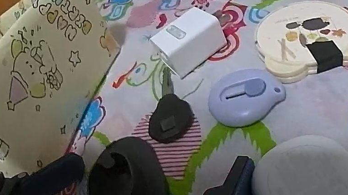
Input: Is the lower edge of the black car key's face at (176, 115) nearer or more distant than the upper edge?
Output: nearer
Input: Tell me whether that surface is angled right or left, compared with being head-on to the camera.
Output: left
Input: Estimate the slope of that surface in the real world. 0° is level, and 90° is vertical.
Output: 1 deg
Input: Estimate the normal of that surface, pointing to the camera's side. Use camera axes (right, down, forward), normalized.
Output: (-0.46, -0.64, -0.61)
